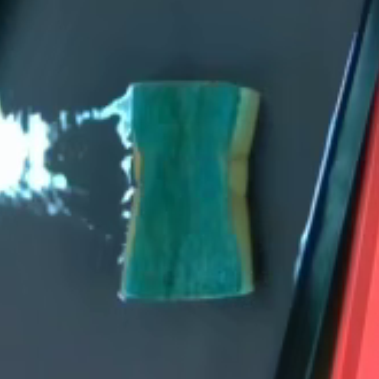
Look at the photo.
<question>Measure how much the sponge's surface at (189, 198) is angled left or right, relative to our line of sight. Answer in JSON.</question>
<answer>{"direction": "left", "degrees": 4}</answer>
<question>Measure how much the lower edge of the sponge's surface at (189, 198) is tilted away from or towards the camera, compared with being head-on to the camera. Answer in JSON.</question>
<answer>{"direction": "towards", "degrees": 1}</answer>
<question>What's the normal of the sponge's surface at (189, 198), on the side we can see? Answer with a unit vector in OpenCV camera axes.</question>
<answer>(-0.08, -0.03, -1.00)</answer>
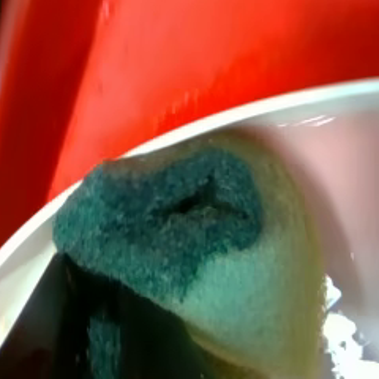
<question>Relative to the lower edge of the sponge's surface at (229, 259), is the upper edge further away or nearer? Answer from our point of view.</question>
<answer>nearer</answer>
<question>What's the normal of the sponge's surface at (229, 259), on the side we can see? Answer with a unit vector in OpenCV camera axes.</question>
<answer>(0.54, 0.10, -0.84)</answer>
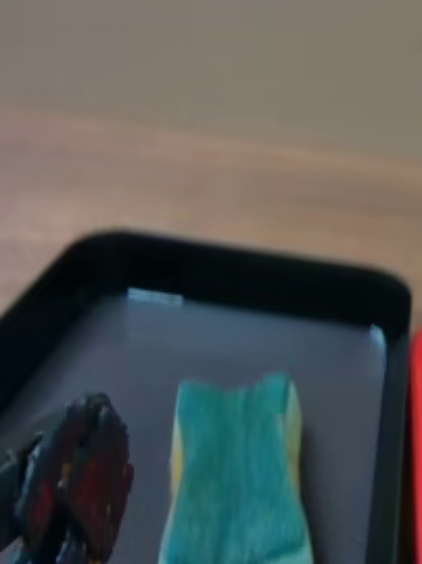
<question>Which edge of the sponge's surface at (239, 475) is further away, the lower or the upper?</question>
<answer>upper</answer>
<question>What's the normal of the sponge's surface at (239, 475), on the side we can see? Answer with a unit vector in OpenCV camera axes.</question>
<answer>(-0.02, -0.83, -0.56)</answer>
